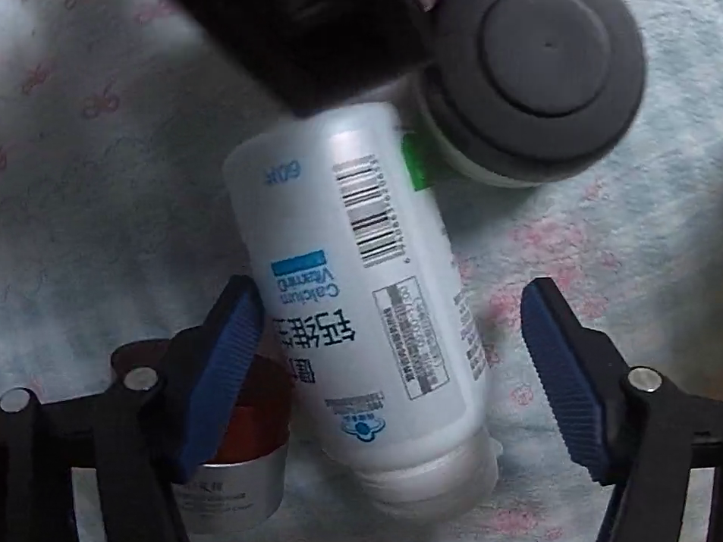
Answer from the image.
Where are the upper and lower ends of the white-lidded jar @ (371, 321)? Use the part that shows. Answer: (311, 115) and (440, 520)
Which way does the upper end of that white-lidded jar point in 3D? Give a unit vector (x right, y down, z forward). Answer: (-0.28, -0.95, -0.15)
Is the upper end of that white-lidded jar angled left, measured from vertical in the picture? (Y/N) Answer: Y
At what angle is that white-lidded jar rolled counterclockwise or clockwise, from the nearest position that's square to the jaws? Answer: counterclockwise by 17 degrees
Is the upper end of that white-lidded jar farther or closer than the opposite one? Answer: closer
